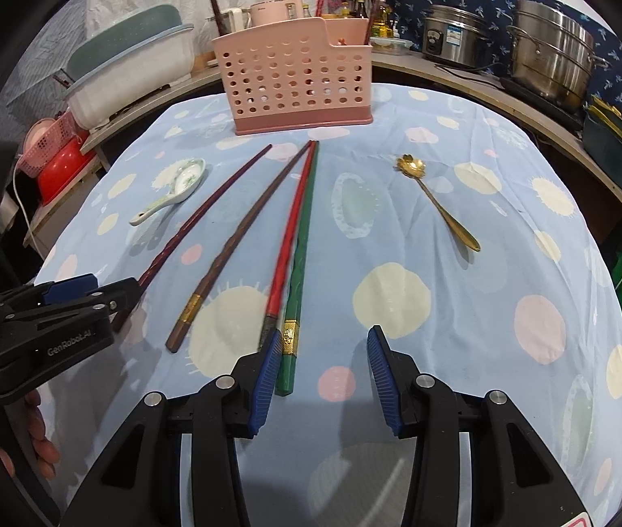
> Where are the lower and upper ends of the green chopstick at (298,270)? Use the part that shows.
(284,396) and (316,144)
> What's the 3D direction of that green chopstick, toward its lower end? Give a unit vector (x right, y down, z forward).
(-0.08, 0.81, -0.58)
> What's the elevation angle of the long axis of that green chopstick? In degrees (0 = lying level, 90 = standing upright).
1 degree.
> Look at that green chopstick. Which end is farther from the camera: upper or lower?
Upper.
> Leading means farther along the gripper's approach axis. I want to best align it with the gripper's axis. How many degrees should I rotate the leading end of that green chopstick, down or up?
Turn it down by 41 degrees.
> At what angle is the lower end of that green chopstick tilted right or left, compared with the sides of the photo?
Left by 7 degrees.
